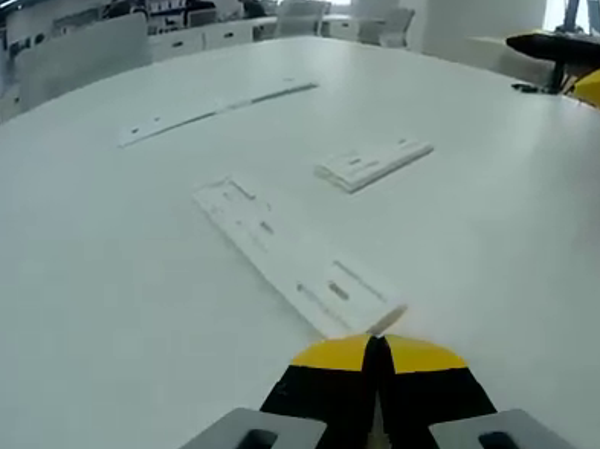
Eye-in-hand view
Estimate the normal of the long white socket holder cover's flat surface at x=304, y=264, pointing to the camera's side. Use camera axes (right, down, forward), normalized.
[-0.10, -0.80, -0.59]
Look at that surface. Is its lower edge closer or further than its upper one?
Closer
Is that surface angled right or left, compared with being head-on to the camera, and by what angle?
Left by 8 deg
